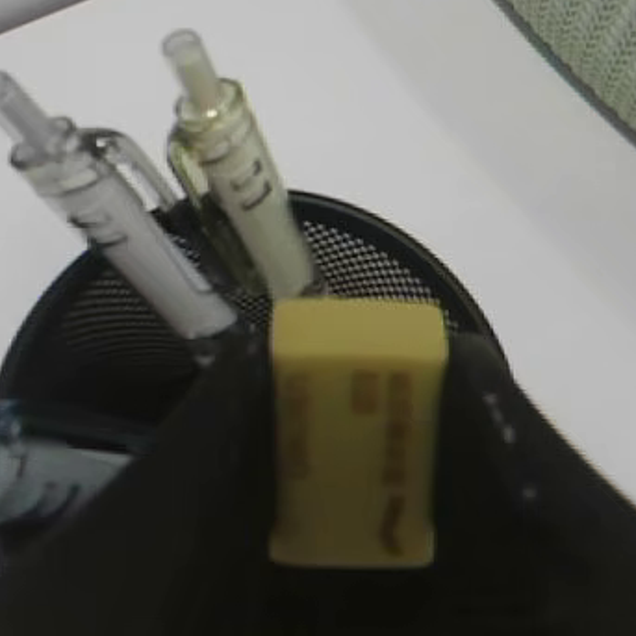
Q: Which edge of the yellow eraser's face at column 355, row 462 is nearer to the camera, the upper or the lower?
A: Upper
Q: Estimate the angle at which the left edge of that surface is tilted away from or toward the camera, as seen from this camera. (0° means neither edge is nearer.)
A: 2 deg away
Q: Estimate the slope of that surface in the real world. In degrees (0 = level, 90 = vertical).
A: 54 deg
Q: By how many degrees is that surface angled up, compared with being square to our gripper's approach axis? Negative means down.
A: -1
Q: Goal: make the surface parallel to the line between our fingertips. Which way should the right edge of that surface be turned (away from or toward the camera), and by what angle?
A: Turn it 2 deg away from the camera
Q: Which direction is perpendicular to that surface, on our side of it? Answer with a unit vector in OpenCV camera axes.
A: (-0.06, 0.54, -0.84)
